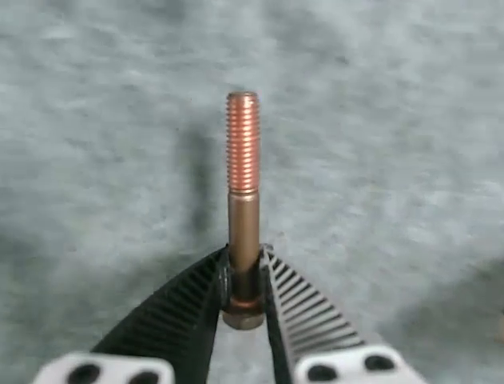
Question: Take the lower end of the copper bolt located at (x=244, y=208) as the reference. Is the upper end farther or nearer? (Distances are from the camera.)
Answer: Nearer

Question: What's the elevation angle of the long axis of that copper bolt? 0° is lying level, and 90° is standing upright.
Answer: 5 deg

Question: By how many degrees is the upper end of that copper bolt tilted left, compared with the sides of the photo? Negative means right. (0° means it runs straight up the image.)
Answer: 1

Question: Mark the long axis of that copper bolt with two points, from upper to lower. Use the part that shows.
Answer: (x=242, y=92) and (x=246, y=329)

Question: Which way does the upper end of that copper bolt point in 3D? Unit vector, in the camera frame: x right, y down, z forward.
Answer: x=-0.01, y=-0.94, z=-0.33

